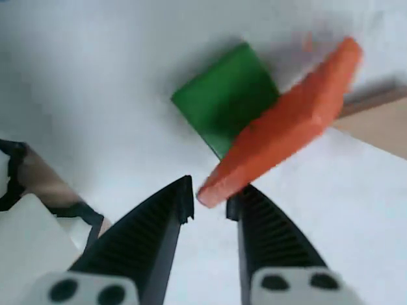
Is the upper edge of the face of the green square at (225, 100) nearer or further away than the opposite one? nearer
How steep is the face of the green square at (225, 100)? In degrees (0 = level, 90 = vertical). 6 degrees
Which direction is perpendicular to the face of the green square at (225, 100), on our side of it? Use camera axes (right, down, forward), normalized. [-0.12, 0.39, -0.91]
